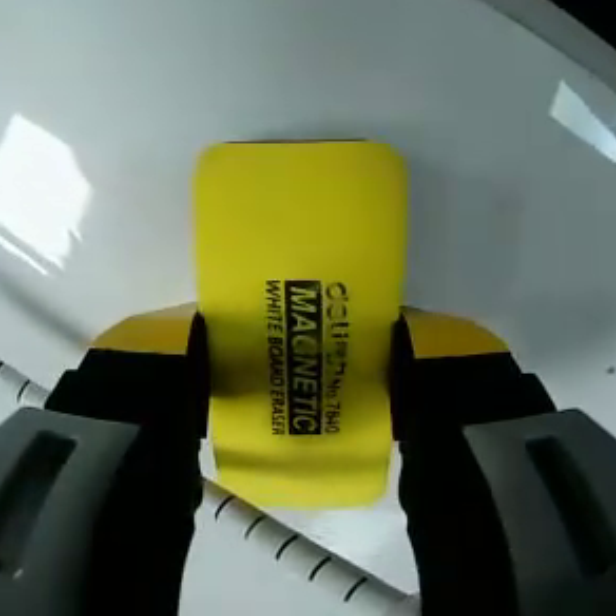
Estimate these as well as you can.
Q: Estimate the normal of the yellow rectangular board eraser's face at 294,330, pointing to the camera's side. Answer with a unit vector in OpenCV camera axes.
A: x=0.02, y=0.32, z=-0.95
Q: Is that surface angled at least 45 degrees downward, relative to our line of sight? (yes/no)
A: no
